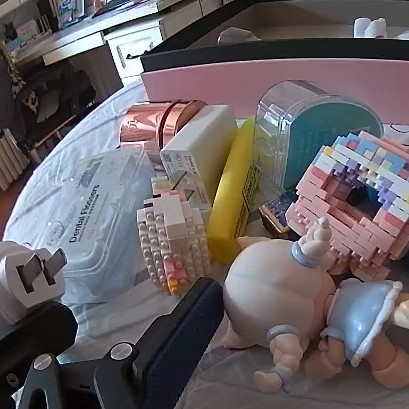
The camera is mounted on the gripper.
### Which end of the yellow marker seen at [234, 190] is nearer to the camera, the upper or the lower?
Lower.

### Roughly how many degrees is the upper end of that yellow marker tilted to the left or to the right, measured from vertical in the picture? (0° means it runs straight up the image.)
Right by 11°.

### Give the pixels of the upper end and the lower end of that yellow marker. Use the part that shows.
[251, 116] and [221, 265]

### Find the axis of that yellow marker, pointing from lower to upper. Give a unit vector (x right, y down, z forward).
[0.21, -0.78, 0.59]

